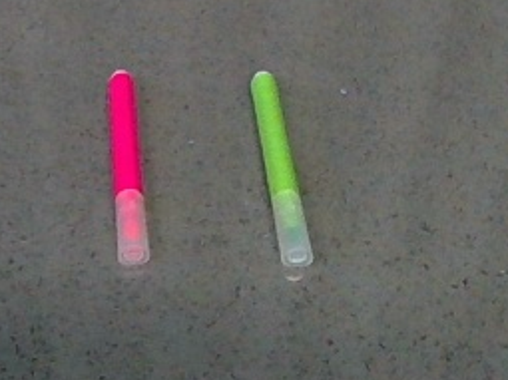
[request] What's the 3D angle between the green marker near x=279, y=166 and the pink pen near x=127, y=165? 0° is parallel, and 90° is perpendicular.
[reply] 4 degrees
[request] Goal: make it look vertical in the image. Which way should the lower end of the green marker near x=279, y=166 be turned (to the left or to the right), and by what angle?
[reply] turn it 11 degrees to the left
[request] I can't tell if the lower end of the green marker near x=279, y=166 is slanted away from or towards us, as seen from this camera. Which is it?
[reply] towards us
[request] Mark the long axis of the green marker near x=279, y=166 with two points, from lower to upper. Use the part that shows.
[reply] x=299, y=267 and x=260, y=72
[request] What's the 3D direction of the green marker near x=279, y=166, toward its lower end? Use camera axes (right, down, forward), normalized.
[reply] [0.11, 0.76, -0.64]
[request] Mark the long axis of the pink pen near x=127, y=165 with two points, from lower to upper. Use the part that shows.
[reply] x=134, y=265 and x=120, y=70
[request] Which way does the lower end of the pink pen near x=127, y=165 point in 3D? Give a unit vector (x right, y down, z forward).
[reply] [0.17, 0.76, -0.63]
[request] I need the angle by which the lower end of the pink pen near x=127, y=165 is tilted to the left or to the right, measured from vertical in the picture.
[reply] 4 degrees to the right
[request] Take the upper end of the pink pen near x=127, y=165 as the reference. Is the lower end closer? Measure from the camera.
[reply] yes
